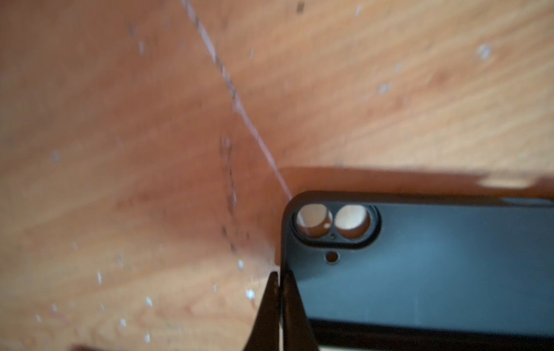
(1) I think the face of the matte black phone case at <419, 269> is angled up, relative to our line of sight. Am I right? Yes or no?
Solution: no
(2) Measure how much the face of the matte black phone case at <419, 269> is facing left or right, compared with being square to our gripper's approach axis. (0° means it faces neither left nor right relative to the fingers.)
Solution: 6° left
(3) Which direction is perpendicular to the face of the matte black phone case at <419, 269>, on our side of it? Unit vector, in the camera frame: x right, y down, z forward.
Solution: x=-0.09, y=0.26, z=-0.96
